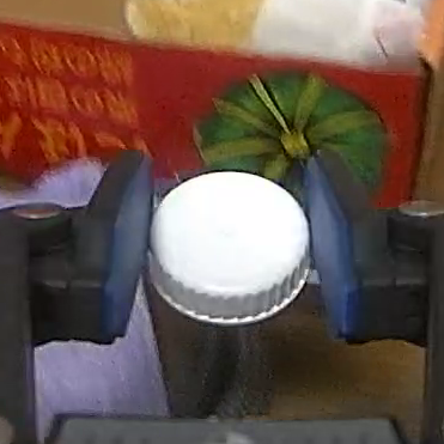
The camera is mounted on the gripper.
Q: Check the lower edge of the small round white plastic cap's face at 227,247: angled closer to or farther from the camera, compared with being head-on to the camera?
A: Closer.
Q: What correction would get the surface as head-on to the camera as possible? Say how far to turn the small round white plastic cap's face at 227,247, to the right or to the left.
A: Turn it 1 deg right.
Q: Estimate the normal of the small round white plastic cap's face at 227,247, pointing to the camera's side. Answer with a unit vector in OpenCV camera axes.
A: [-0.02, -0.53, -0.85]
